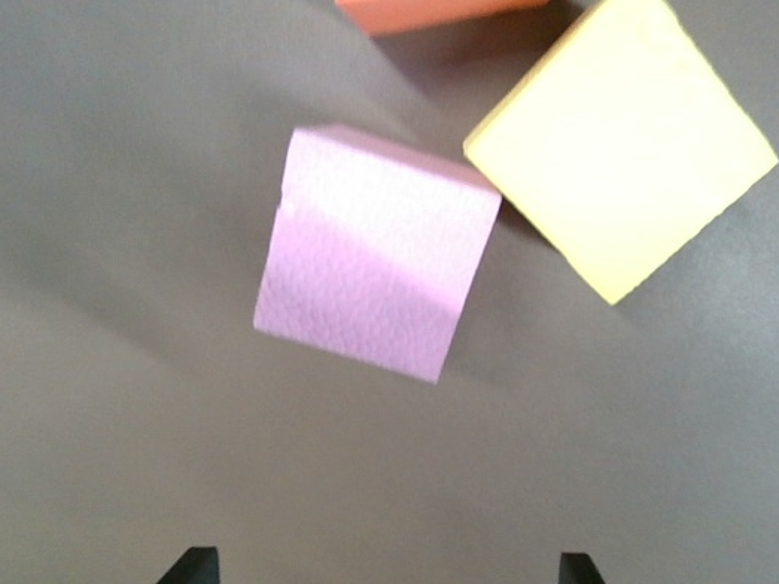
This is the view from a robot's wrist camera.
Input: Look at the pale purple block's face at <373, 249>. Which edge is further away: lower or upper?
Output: Lower.
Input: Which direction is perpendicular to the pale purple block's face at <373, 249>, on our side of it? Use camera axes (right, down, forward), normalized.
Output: [-0.09, 0.28, -0.96]
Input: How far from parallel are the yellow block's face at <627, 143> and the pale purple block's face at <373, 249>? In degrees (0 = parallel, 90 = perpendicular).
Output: 3°.
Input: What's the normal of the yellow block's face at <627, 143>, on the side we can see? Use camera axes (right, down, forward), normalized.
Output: [-0.13, 0.28, -0.95]
